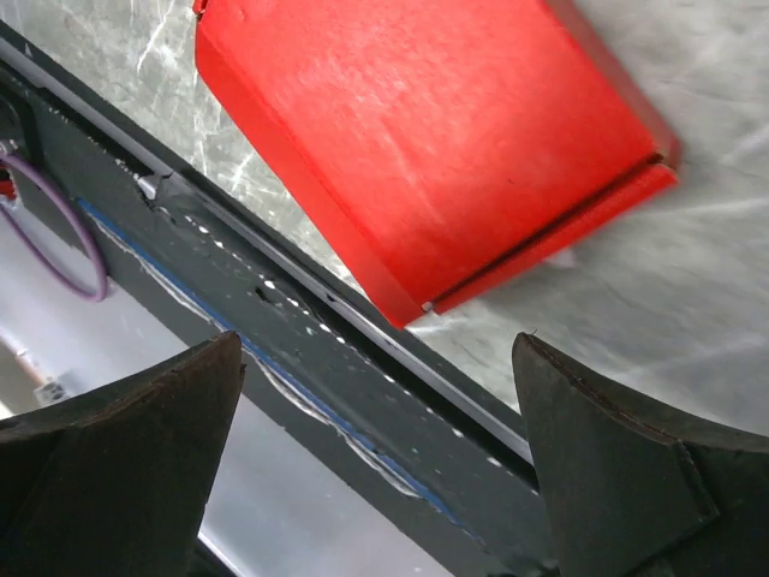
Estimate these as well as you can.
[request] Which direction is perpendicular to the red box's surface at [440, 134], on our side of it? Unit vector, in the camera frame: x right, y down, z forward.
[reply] [-0.55, 0.46, -0.70]
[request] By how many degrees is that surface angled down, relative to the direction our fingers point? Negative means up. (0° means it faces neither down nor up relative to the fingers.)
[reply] -18
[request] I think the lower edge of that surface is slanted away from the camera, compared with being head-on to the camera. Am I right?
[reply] yes
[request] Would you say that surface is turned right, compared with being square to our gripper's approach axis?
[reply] no
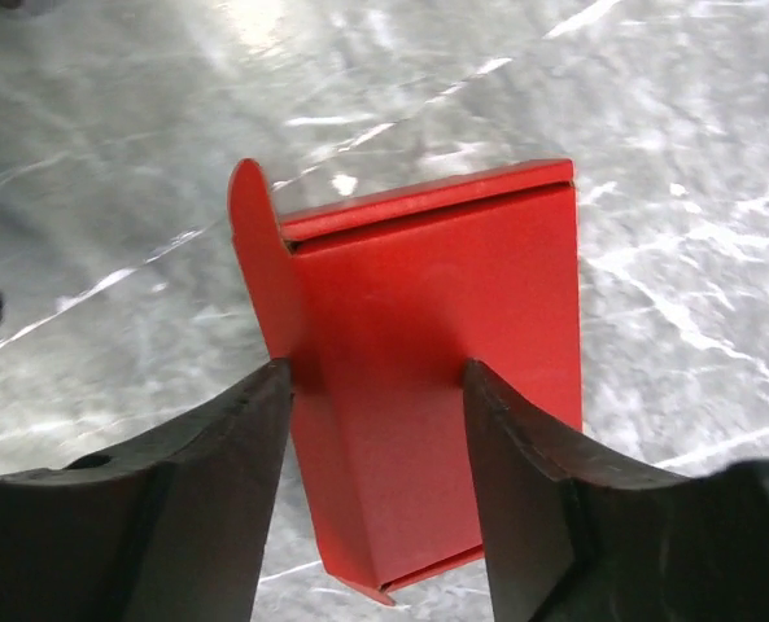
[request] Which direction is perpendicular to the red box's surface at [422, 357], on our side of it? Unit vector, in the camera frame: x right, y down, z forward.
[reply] [0.30, 0.32, -0.90]
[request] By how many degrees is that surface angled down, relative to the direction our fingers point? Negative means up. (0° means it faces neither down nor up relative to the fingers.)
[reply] -31
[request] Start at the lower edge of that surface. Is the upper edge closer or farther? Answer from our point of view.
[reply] closer
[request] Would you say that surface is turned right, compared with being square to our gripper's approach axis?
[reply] yes
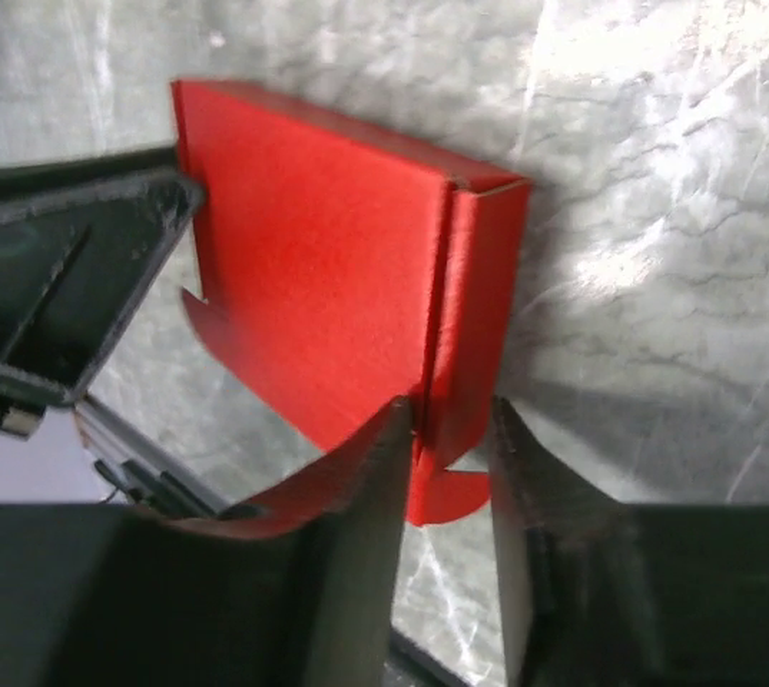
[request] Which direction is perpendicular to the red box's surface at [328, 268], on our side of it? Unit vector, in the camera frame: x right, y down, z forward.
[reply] [-0.75, 0.31, -0.58]
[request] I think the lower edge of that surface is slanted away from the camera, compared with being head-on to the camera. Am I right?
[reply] yes
